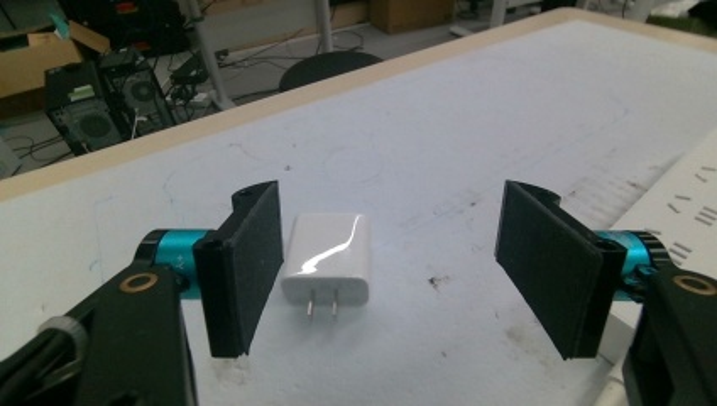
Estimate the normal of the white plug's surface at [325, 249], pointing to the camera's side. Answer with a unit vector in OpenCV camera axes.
[-0.05, -0.74, -0.67]

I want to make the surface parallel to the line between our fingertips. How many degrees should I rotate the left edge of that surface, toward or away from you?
turn it 3 degrees toward me

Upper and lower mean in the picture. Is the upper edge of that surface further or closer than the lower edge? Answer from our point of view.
further

